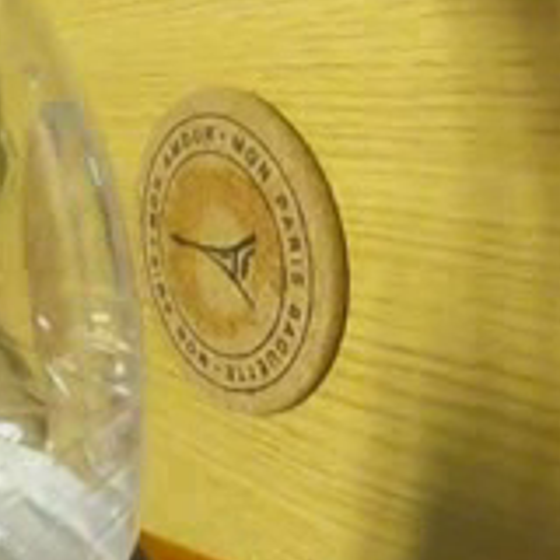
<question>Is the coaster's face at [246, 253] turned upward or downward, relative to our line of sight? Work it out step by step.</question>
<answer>Normal (right, down, forward): [-0.81, 0.15, -0.57]
Result: down</answer>
